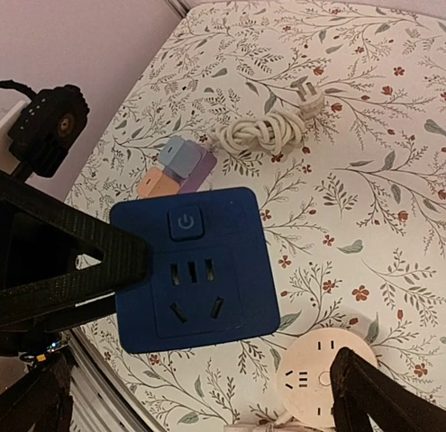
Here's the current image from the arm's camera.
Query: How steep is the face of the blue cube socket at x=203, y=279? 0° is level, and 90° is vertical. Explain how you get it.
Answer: Normal (right, down, forward): (0.08, -0.32, -0.94)
Up: (-0.46, -0.31, -0.83)
Result: 32°
